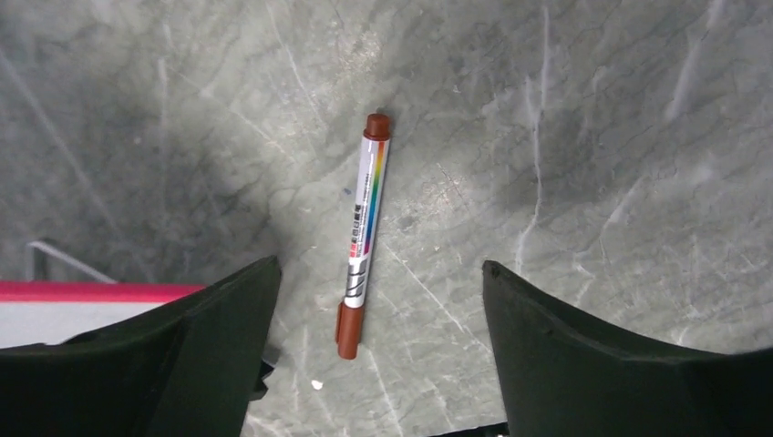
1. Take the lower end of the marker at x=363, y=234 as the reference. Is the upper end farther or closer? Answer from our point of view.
Closer
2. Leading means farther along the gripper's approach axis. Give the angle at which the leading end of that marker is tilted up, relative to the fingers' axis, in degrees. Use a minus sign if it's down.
73
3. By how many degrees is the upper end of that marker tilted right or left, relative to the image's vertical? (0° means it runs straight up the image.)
Right by 8°
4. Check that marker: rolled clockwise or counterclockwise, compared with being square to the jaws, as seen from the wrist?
Clockwise
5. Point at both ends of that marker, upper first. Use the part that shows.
x=381, y=114 and x=344, y=359
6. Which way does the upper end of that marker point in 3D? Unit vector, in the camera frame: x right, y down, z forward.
x=0.15, y=-0.83, z=-0.54
